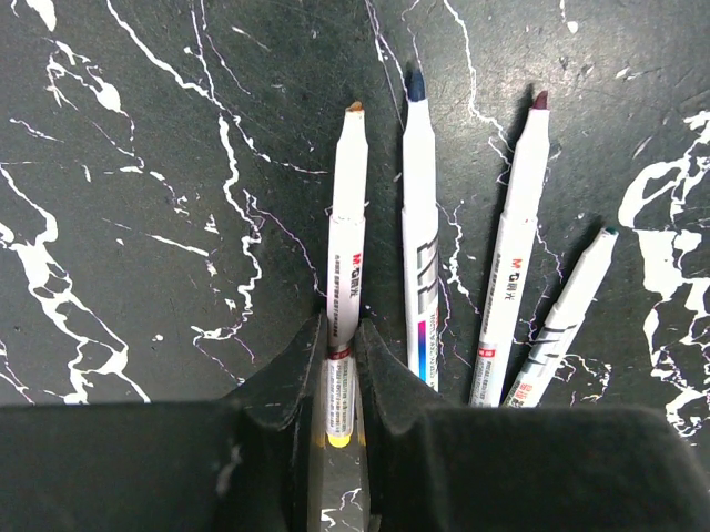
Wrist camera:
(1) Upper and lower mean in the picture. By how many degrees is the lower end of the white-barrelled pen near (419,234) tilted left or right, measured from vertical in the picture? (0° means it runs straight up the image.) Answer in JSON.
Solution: {"direction": "right", "degrees": 1}
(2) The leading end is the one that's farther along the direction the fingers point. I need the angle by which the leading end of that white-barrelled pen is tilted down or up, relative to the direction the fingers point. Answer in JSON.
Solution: {"direction": "up", "degrees": 70}
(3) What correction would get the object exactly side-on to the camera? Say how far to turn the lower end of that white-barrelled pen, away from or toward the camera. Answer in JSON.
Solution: {"turn": "toward", "degrees": 29}
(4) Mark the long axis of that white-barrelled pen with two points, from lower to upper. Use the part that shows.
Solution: (423,390) and (415,70)
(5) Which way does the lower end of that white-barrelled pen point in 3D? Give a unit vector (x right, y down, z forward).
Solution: [0.09, 0.87, 0.48]
